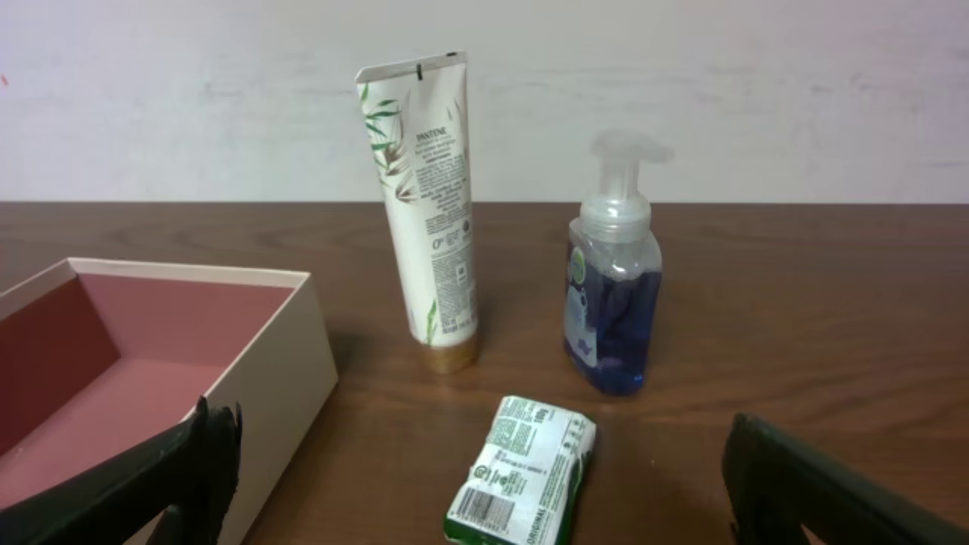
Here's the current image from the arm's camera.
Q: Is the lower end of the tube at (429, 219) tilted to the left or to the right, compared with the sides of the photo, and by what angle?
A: 6° right
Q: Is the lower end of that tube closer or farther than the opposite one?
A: farther
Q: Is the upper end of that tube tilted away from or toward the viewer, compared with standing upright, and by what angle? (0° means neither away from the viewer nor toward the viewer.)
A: 4° away
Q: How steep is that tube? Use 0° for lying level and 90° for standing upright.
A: 86°
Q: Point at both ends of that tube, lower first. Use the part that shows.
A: (446, 372) and (410, 56)
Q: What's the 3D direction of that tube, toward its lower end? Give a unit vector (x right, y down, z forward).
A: (0.06, 0.89, 0.46)
